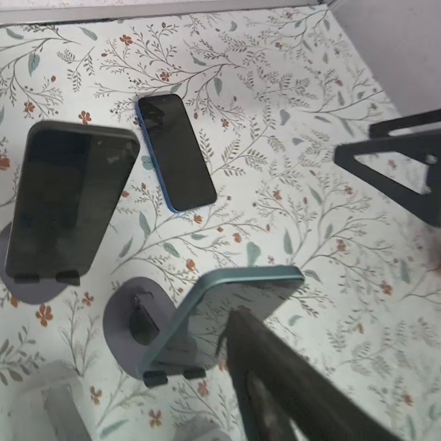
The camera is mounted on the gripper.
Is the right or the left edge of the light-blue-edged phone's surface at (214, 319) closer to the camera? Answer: left
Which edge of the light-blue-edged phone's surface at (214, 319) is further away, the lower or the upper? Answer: lower
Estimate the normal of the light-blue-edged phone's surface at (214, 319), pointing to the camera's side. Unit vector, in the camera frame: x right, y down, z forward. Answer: [0.39, 0.78, -0.49]
